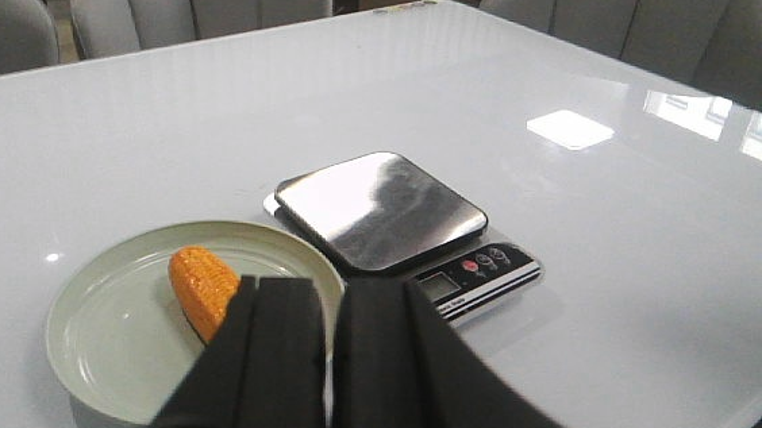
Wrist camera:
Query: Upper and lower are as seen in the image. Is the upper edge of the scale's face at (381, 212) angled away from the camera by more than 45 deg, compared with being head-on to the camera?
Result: yep
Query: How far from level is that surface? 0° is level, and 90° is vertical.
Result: 1 deg
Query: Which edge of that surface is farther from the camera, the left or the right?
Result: right
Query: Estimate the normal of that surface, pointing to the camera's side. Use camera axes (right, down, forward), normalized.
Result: [0.09, -0.82, -0.57]
